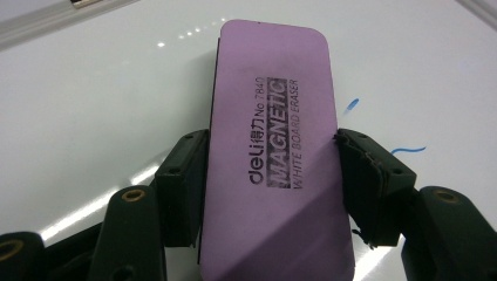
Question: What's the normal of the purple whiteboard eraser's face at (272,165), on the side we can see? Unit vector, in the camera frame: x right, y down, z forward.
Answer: x=0.11, y=-0.38, z=-0.92

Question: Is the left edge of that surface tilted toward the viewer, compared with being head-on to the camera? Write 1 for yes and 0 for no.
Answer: 1

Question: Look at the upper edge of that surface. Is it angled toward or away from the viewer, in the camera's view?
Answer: Away

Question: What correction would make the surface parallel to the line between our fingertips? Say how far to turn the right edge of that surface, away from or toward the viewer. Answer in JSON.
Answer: {"turn": "toward", "degrees": 6}

